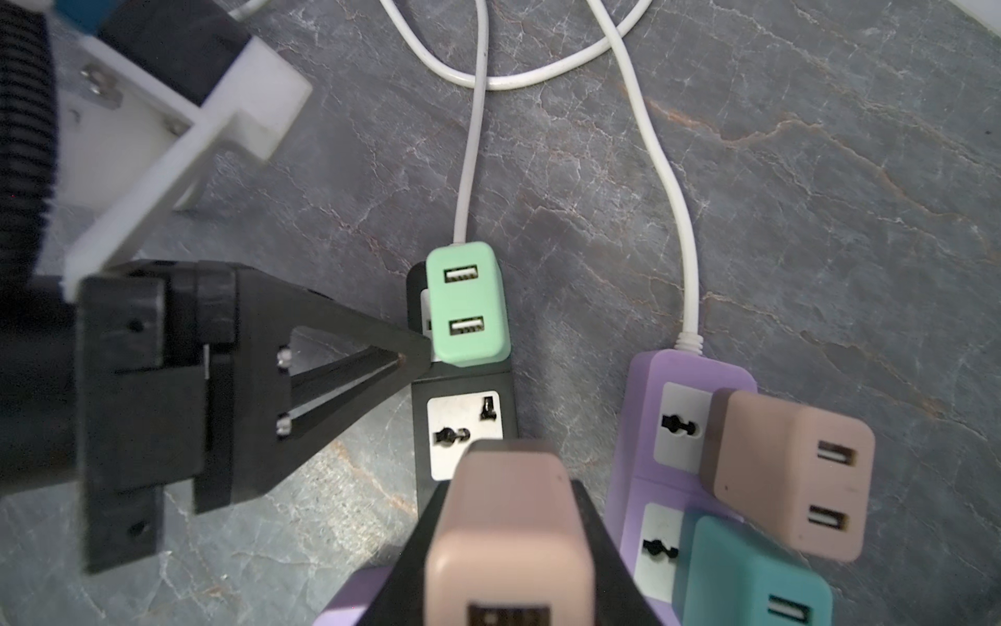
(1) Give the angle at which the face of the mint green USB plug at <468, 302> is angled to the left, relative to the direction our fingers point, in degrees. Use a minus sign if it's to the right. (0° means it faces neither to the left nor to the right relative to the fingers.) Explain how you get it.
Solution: Normal (right, down, forward): [-0.05, -0.16, -0.99]
Fingers: [0.00, -0.48, 0.88]
Result: 4
